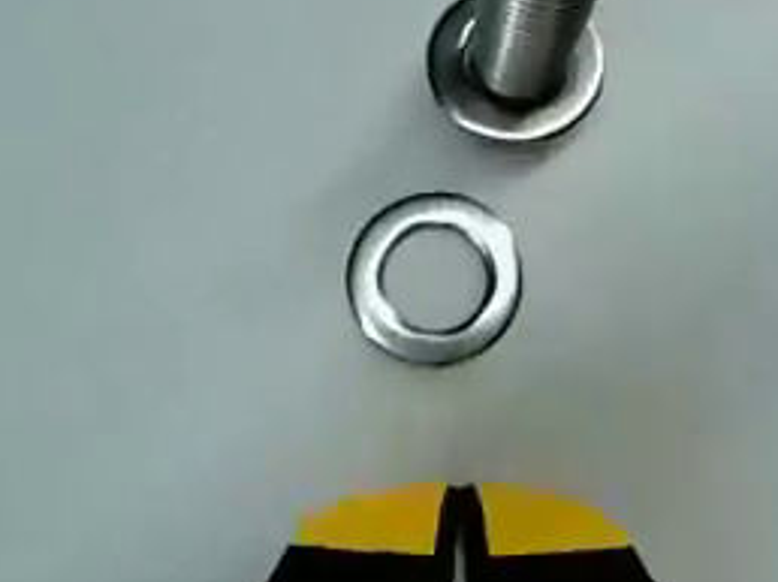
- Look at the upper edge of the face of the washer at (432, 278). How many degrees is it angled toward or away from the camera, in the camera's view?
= Away by 6°.
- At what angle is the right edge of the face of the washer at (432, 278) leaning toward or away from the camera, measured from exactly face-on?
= Toward by 1°.
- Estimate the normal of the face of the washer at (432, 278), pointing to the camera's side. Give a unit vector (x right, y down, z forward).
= x=-0.08, y=-0.09, z=-0.99
